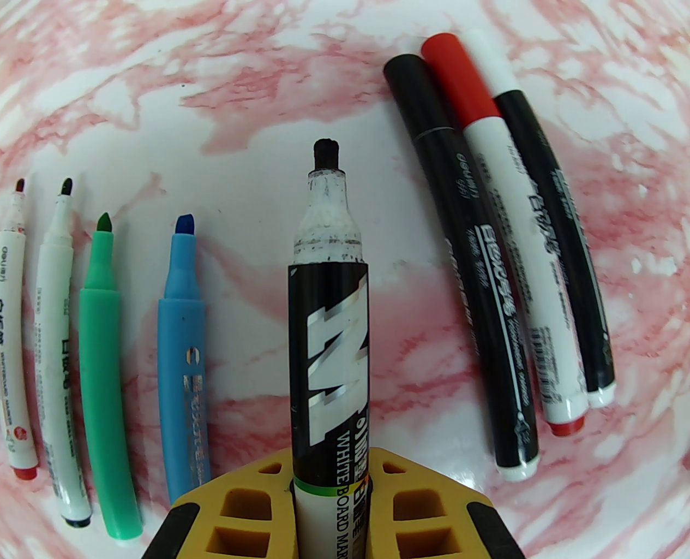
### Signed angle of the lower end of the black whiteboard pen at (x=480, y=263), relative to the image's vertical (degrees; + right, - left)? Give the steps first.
Ends: lower (x=519, y=480); upper (x=401, y=55)
Result: 15

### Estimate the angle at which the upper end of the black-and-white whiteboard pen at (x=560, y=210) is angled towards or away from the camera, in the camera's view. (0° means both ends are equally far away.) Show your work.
Ends: upper (x=470, y=30); lower (x=601, y=407)
Axis, lower to upper (right, down, forward): [-0.27, -0.96, 0.09]
Result: away by 7°

